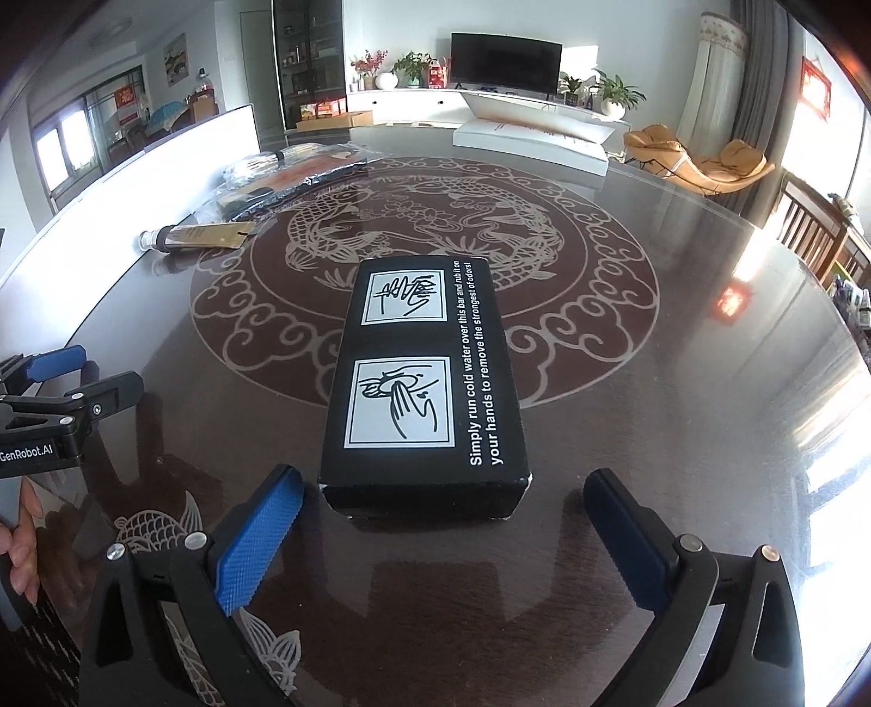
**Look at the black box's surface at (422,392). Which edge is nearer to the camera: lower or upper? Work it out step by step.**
Normal (right, down, forward): (0.00, -0.64, -0.77)
Result: the lower edge

